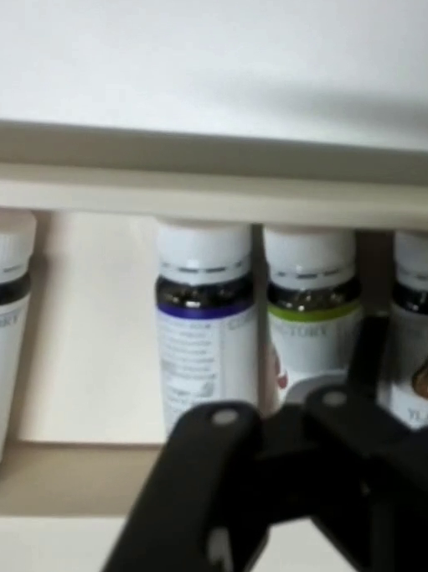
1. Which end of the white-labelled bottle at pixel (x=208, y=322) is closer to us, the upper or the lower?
Upper
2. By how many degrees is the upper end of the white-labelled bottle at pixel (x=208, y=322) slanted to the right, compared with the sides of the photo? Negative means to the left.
-2
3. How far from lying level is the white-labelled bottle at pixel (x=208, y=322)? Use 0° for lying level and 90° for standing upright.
3°
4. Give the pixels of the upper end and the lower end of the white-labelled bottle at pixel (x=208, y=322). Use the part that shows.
(x=204, y=219) and (x=211, y=427)
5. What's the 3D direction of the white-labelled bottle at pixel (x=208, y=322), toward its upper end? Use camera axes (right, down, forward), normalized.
[-0.03, -0.94, -0.34]
